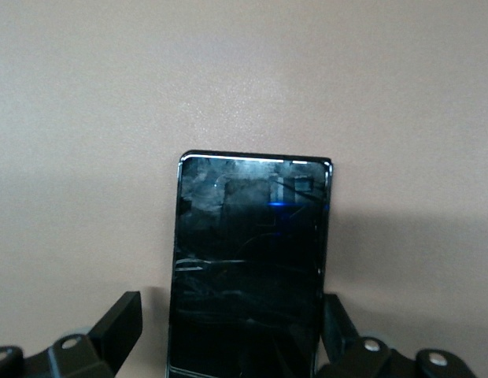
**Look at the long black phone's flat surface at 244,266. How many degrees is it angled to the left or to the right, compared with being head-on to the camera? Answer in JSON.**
{"direction": "left", "degrees": 7}

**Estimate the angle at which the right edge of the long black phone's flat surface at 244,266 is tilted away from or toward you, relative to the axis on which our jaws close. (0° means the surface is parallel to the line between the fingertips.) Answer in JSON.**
{"direction": "toward", "degrees": 5}

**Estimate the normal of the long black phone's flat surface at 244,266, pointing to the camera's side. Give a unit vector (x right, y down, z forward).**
(-0.11, 0.00, -0.99)

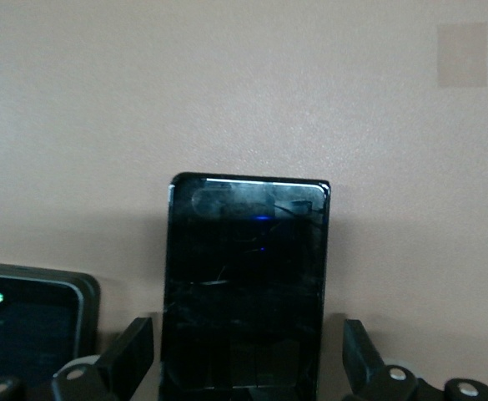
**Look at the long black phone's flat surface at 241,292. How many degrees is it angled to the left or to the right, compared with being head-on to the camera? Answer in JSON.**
{"direction": "left", "degrees": 4}

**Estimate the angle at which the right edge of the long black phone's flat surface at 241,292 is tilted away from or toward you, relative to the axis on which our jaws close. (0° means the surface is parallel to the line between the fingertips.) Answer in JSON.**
{"direction": "away", "degrees": 1}

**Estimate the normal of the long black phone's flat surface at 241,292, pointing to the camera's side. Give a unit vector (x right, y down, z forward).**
(-0.06, 0.02, -1.00)

